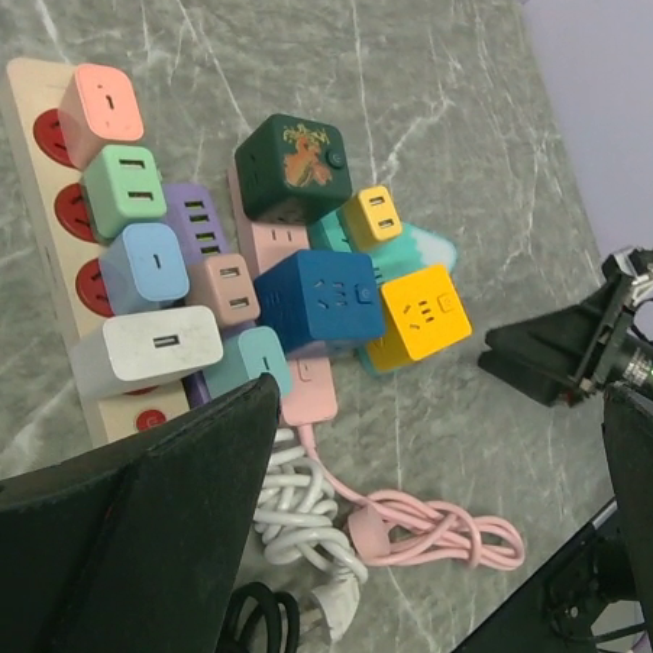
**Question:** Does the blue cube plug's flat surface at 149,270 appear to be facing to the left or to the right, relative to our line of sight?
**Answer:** to the right

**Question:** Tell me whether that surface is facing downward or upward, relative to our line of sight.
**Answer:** upward

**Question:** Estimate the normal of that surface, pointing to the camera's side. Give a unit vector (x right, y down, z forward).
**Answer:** [0.56, -0.26, -0.78]

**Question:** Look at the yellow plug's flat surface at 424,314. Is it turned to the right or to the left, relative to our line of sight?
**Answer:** to the right

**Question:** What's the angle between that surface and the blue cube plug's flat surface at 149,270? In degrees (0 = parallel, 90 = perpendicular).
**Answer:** 15 degrees

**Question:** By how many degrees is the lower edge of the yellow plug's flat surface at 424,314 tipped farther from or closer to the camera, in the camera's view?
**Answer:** 14 degrees closer to the camera

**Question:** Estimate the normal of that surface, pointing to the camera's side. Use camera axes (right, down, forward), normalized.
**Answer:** [0.34, -0.19, -0.92]

